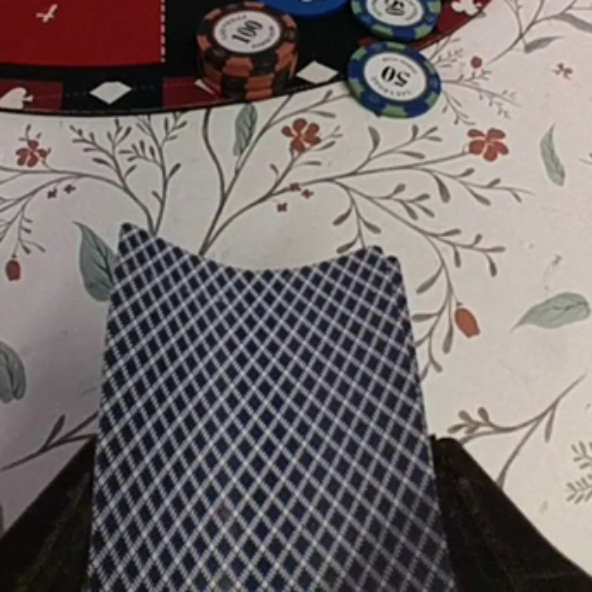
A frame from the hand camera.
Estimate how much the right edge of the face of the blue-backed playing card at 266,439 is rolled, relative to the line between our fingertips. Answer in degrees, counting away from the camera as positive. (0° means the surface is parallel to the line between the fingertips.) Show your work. Normal (right, down, forward): x=0.08, y=-0.61, z=-0.79
Line between the fingertips: x=1.00, y=-0.01, z=0.03
Result: 3
